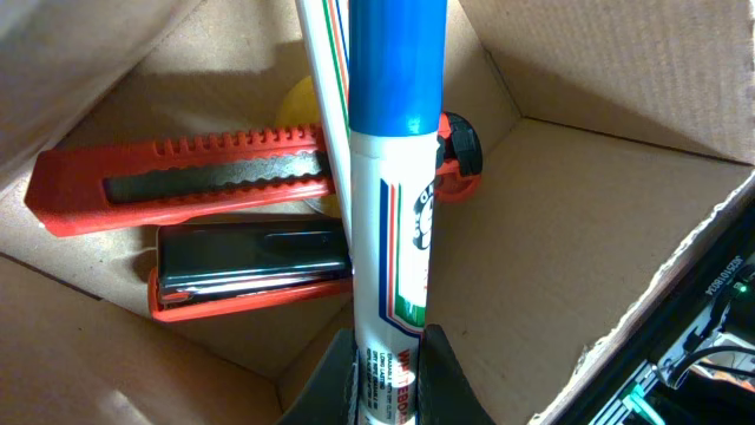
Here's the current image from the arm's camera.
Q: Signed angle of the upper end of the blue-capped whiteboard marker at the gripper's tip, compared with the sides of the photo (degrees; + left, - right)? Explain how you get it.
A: Ends: upper (397, 0); lower (386, 424)
Result: -1
